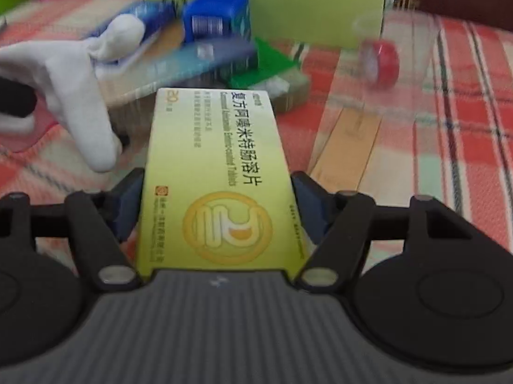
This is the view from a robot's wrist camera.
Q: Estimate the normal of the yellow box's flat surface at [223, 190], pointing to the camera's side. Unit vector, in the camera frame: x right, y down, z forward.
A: x=0.16, y=-0.56, z=-0.81
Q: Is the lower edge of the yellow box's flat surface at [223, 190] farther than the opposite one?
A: nope
